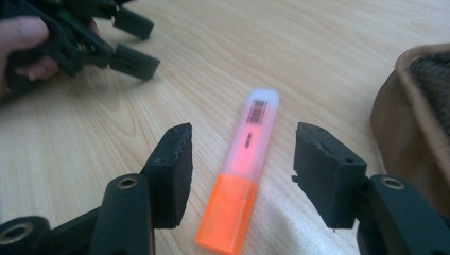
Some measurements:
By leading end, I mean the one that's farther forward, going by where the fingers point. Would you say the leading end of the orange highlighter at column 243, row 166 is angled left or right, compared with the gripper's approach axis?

Right

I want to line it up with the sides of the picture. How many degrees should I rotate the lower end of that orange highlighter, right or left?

Turn it 16 deg right

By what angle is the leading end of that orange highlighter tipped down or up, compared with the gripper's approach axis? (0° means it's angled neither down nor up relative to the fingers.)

39 deg up

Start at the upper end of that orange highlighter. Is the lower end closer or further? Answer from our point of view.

Closer

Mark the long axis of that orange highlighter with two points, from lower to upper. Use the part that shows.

column 218, row 252 and column 265, row 87

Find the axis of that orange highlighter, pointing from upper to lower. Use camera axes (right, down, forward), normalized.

(-0.30, 0.80, -0.53)

